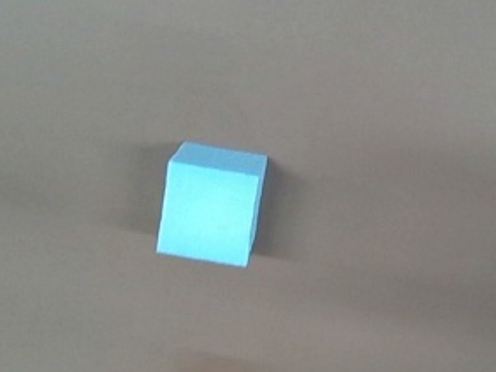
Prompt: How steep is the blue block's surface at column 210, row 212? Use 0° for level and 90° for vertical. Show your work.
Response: Normal (right, down, forward): (-0.07, 0.25, -0.96)
Up: (-0.10, 0.27, -0.96)
Result: 2°.

